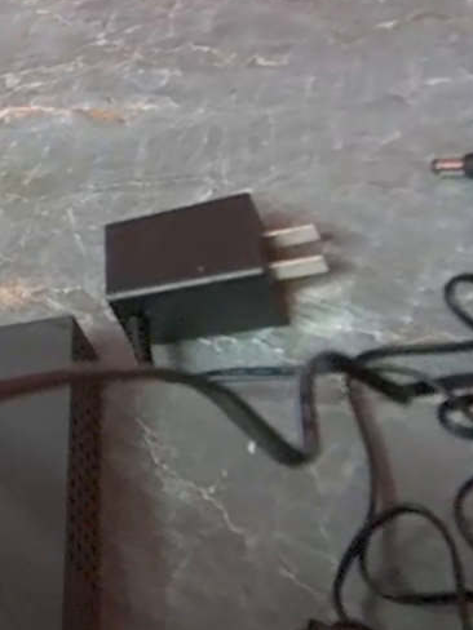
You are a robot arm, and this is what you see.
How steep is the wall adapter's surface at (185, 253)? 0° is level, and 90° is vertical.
2°
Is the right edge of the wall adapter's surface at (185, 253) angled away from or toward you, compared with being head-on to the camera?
toward me
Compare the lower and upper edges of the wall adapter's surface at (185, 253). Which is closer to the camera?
the lower edge
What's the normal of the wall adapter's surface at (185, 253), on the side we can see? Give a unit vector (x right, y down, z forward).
[-0.25, -0.63, -0.73]
